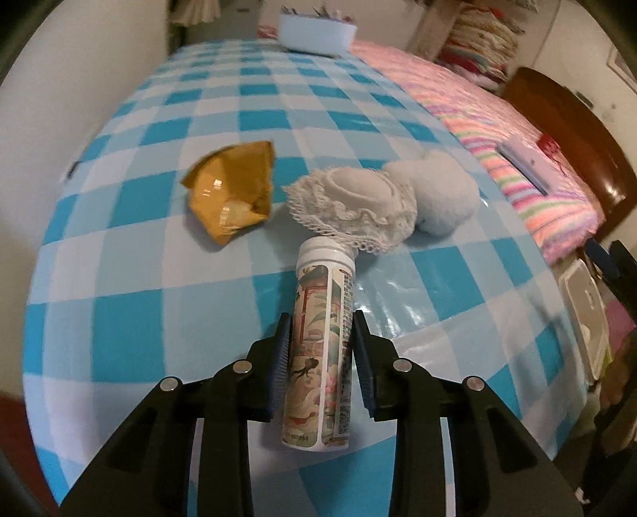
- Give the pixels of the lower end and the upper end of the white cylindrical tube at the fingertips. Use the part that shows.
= 315,450 and 324,236
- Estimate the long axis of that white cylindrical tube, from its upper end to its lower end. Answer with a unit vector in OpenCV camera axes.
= x=-0.04, y=0.79, z=-0.61
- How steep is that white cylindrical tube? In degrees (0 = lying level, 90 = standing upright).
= 6 degrees.
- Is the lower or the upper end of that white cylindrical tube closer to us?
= Lower.
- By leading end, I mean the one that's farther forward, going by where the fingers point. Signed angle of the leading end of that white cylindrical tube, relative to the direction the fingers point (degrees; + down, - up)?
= -38
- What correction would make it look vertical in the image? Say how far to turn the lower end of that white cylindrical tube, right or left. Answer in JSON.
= {"turn": "right", "degrees": 3}
